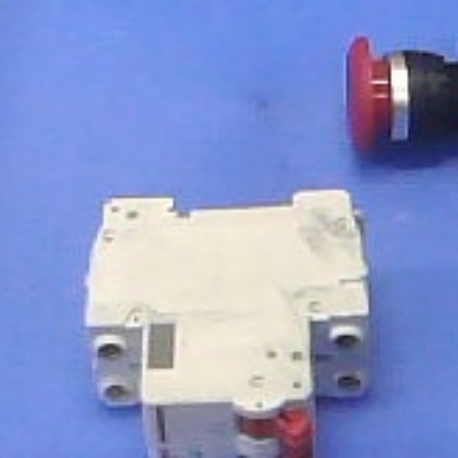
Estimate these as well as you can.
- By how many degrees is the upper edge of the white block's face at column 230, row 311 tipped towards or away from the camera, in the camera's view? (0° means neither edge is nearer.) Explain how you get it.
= Normal (right, down, forward): (-0.06, -0.63, -0.77)
Result: Away from the camera by 36°.
